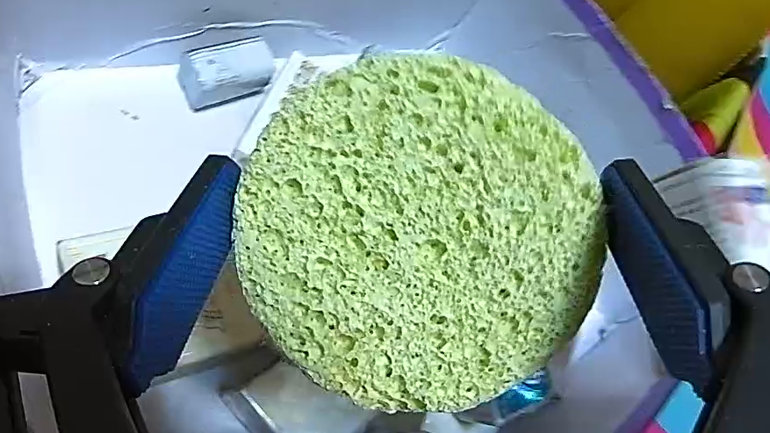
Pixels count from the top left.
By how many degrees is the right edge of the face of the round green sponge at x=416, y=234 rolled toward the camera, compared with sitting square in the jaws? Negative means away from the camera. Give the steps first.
Normal (right, down, forward): [-0.02, -0.01, -1.00]
Line between the fingertips: [1.00, 0.01, -0.05]
Result: -1
